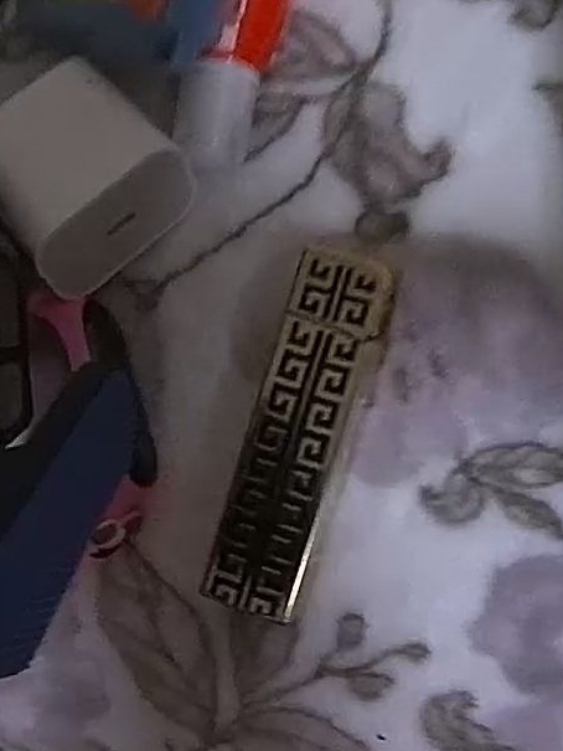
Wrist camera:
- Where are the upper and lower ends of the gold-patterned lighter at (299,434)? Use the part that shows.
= (356,254) and (243,612)
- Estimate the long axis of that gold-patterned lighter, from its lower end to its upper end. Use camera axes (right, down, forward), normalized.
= (0.31, -0.95, -0.02)
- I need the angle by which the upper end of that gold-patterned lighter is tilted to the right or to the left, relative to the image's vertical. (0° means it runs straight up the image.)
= Right by 17°
